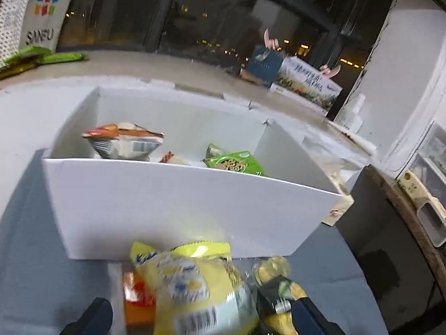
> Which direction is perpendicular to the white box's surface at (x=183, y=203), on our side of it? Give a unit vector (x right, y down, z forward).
x=0.26, y=0.58, z=-0.77
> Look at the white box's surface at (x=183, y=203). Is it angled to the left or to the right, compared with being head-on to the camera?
Right
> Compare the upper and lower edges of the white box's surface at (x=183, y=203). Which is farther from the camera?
Lower
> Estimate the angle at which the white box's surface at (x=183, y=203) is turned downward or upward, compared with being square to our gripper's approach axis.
39° down
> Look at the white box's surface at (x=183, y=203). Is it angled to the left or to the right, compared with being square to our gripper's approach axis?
Right
